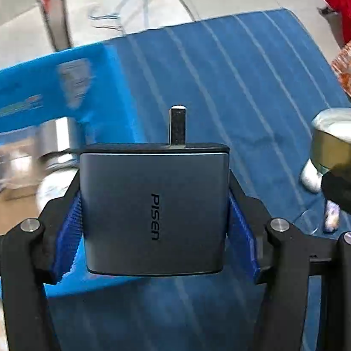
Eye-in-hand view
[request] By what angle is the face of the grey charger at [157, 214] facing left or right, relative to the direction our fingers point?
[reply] 1° left
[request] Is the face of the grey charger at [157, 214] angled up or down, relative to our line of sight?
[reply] down
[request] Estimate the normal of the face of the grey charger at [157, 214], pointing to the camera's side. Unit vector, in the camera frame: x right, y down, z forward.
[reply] (0.09, 0.16, -0.98)
